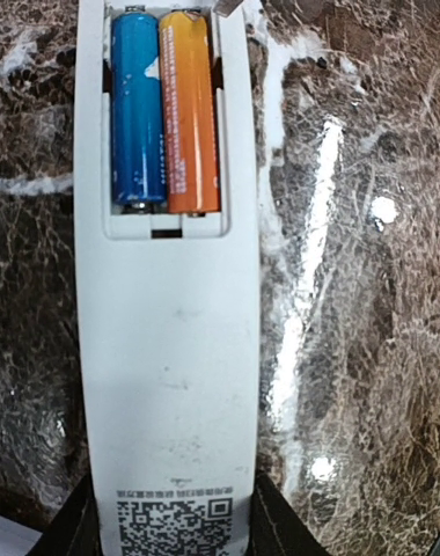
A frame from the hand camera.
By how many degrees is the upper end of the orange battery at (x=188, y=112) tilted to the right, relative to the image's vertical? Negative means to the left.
-4
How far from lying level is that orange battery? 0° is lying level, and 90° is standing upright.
3 deg
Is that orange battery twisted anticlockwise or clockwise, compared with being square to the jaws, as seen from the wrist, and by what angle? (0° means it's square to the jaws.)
anticlockwise by 2 deg
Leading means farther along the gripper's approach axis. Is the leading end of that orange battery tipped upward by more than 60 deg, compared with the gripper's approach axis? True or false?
true
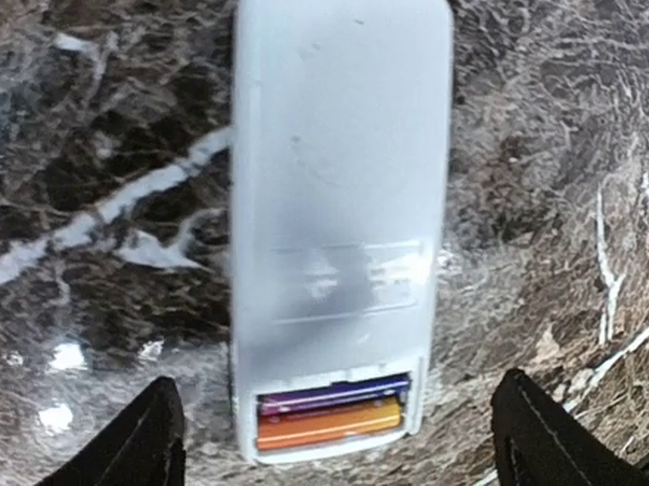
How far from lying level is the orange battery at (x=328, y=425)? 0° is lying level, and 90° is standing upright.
2 deg
